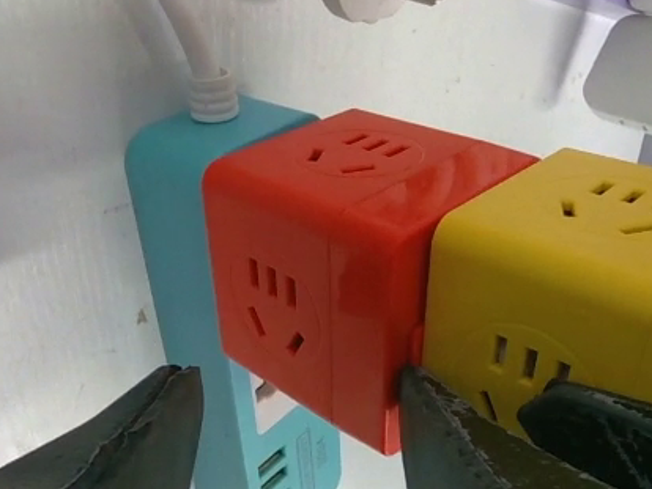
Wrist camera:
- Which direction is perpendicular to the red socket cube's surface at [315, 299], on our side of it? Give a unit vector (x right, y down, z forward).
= [-0.64, 0.35, -0.69]
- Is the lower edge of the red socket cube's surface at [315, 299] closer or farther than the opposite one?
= farther
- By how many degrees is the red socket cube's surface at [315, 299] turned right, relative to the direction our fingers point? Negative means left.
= -42
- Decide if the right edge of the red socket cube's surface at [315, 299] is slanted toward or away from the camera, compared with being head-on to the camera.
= toward
